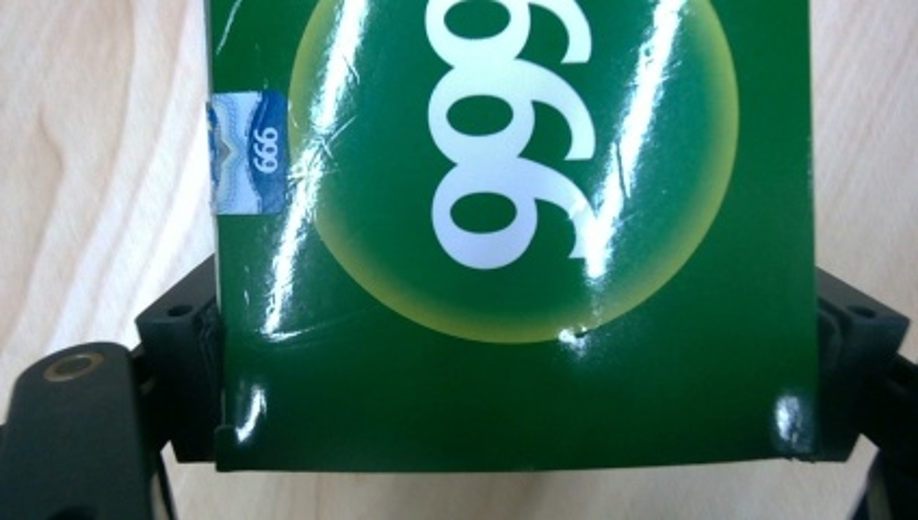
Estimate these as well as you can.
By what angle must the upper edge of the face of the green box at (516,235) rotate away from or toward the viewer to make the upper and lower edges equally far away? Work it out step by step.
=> Normal (right, down, forward): [-0.02, 0.05, -1.00]
Result: 0°.
